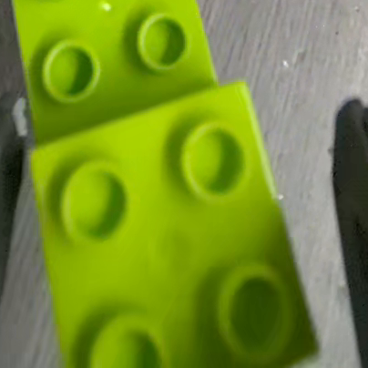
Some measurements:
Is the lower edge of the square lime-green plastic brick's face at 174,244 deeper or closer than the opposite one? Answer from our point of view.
deeper
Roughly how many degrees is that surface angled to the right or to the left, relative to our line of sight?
right by 2 degrees
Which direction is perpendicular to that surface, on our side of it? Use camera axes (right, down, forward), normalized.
(0.05, 0.11, -0.99)
